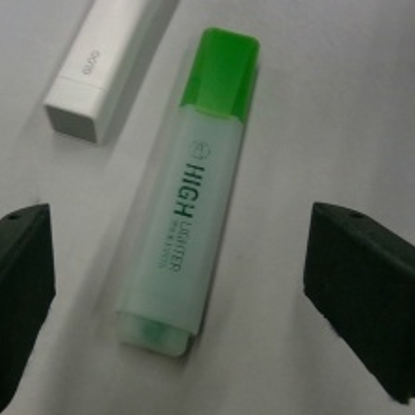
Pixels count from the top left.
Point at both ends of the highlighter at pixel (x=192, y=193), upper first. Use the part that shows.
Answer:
(x=236, y=32) and (x=149, y=348)
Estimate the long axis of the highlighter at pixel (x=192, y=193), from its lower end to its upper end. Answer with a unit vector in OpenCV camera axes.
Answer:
[0.22, -0.88, 0.41]
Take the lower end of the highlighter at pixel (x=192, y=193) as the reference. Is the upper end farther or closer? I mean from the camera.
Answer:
Farther
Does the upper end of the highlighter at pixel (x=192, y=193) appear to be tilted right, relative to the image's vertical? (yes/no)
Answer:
Yes
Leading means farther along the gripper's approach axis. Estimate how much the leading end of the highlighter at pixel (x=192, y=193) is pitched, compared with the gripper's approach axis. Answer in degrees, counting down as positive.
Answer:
-48
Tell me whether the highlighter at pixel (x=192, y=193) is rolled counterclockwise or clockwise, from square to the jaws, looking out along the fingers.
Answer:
Clockwise
